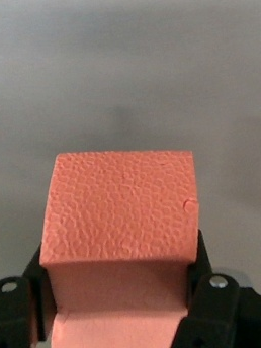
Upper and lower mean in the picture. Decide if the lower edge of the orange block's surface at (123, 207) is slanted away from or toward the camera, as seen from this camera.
toward
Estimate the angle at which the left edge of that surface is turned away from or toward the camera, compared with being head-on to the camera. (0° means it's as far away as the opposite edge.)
3 degrees away
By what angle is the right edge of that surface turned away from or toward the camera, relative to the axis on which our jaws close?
0 degrees
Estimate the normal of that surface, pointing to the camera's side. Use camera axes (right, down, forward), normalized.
(-0.04, -0.59, -0.80)
